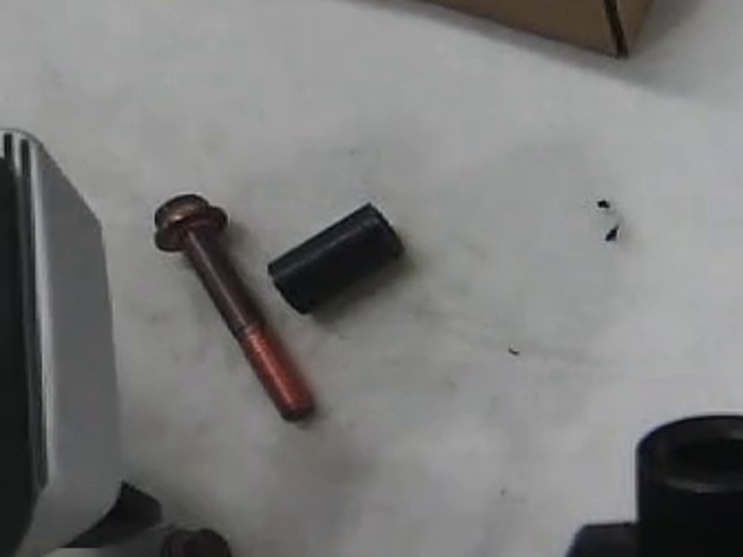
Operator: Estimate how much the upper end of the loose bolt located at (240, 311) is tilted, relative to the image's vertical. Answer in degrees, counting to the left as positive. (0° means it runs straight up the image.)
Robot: 31
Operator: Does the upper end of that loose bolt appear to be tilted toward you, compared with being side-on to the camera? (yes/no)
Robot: No.
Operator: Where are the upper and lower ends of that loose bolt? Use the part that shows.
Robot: (171, 199) and (305, 419)
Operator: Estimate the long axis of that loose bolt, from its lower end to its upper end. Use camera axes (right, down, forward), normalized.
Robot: [-0.48, -0.79, 0.38]
